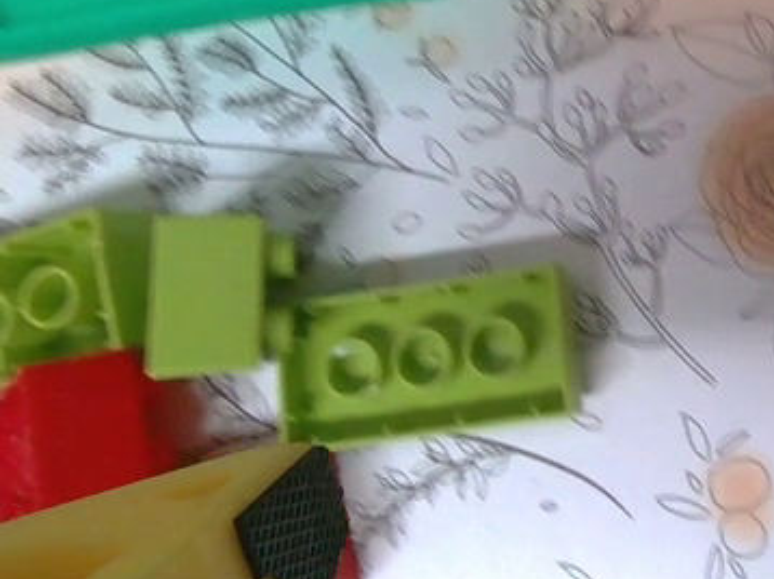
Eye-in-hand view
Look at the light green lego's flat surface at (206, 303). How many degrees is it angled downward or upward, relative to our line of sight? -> up by 4 deg
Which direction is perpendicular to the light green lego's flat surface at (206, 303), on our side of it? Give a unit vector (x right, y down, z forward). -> [0.03, -0.08, -1.00]
